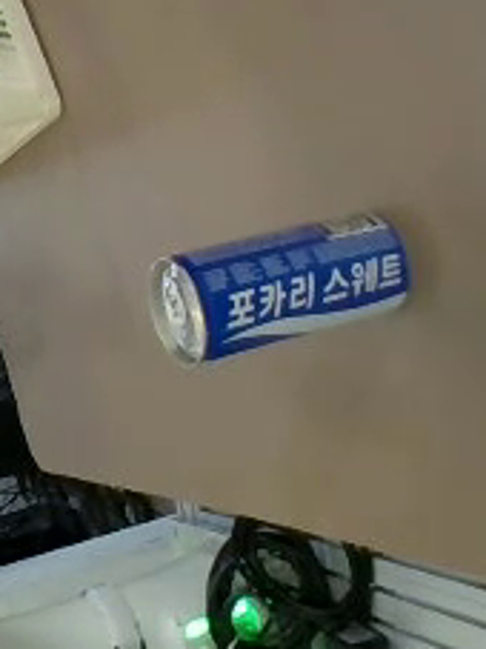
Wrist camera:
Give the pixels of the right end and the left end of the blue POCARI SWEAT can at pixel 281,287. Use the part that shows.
407,256 and 154,320
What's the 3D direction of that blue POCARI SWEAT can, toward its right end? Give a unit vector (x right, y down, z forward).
x=0.83, y=-0.24, z=0.50
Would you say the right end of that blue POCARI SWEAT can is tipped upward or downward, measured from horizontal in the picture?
Up
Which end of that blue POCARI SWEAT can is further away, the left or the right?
Right
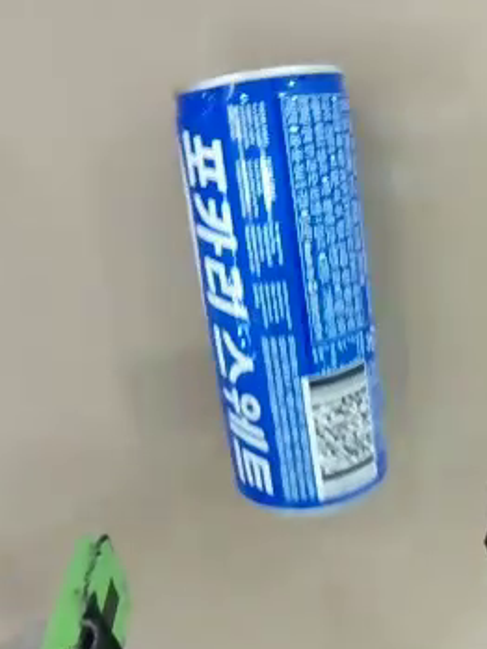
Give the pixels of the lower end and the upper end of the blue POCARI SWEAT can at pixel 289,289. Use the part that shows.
308,510 and 269,69
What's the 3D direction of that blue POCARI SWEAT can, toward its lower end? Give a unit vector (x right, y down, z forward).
x=0.10, y=0.97, z=0.24
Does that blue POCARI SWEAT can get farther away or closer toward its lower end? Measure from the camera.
Farther away
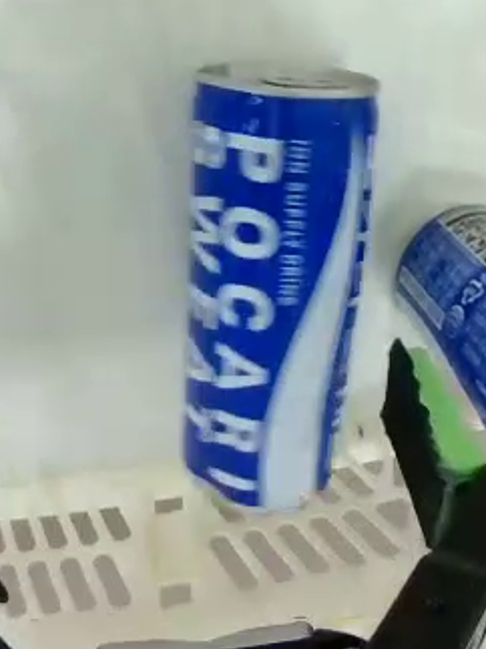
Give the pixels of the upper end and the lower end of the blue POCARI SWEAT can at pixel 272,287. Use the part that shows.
287,66 and 248,508
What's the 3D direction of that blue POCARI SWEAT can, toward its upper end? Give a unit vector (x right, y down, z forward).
x=0.07, y=-0.90, z=-0.43
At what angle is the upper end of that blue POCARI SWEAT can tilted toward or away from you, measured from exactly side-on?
Toward by 25°
